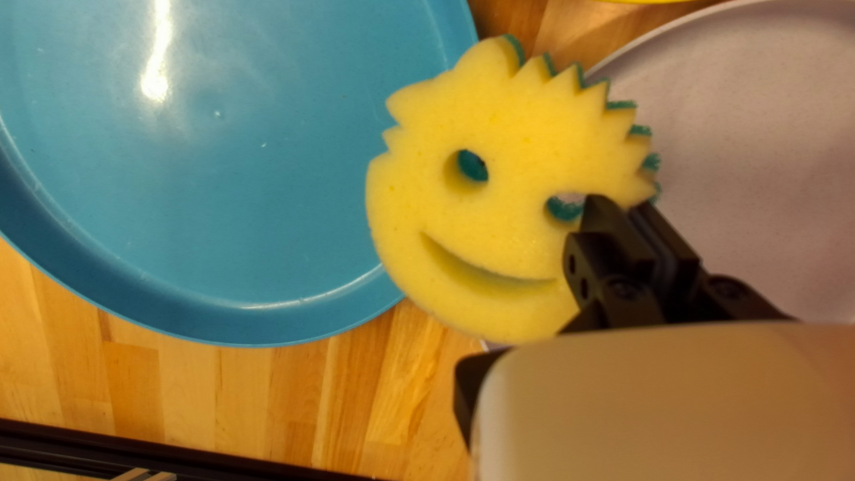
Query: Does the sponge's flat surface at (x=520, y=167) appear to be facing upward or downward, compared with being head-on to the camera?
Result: down
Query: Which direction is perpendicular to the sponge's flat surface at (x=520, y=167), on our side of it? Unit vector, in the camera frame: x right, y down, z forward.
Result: x=-0.26, y=0.37, z=-0.89
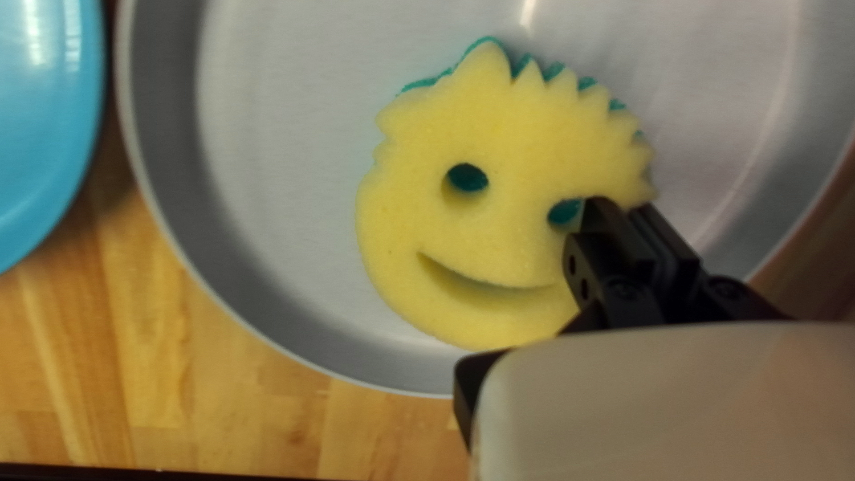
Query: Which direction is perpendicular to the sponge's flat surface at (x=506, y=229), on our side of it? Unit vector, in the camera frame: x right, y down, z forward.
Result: x=-0.10, y=0.38, z=-0.92
